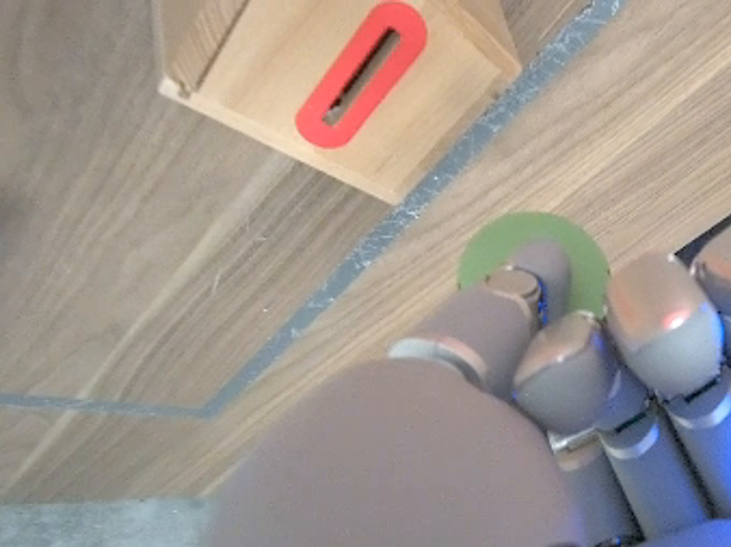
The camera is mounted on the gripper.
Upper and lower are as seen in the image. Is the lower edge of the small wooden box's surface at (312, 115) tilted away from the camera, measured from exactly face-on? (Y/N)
Y

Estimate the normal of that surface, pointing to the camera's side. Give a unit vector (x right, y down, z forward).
(0.12, 0.79, -0.60)

